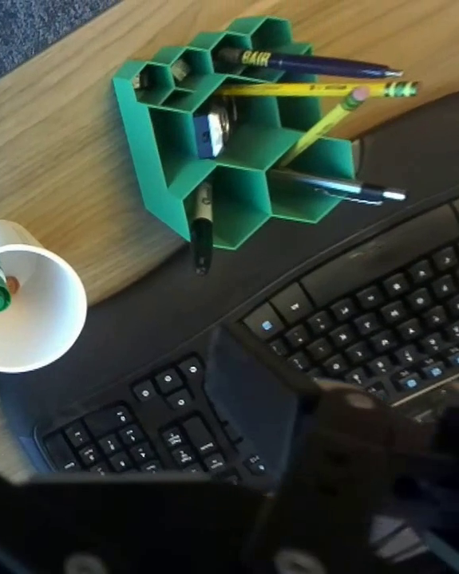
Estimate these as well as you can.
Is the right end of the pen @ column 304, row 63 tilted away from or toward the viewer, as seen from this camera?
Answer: Toward the viewer.
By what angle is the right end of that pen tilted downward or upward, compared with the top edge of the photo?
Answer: Downward by 6 deg.
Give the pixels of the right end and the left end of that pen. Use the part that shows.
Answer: column 402, row 74 and column 217, row 54
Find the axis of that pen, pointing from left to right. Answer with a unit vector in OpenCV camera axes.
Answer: [0.79, 0.40, -0.47]
